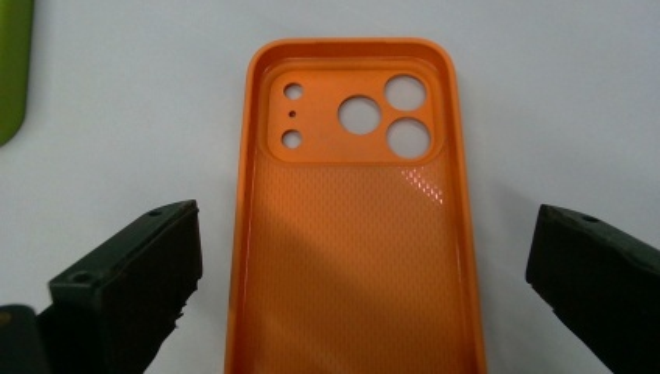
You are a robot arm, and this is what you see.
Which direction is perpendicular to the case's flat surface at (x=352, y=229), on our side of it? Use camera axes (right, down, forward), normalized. x=-0.04, y=-0.29, z=-0.96
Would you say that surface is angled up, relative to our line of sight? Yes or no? yes
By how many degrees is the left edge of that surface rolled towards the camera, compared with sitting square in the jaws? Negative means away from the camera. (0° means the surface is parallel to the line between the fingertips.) -3
